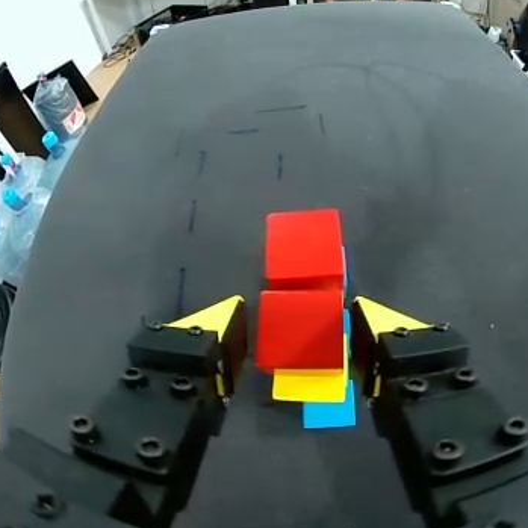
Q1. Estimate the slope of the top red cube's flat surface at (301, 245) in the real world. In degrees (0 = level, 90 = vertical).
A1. 1°

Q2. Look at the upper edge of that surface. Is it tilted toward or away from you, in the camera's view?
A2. Away from me

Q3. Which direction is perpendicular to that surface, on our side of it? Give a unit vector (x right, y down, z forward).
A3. x=-0.18, y=-0.42, z=-0.89

